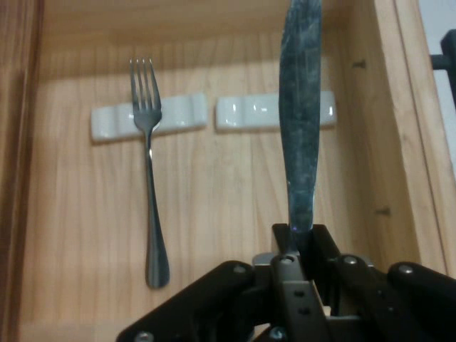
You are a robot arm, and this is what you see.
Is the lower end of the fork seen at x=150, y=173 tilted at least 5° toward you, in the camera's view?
Yes.

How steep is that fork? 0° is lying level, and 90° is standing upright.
4°.

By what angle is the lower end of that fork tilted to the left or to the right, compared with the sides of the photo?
Right by 4°.

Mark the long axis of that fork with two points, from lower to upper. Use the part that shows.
x=157, y=287 and x=142, y=59

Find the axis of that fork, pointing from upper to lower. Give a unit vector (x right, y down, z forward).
x=0.10, y=0.97, z=-0.21

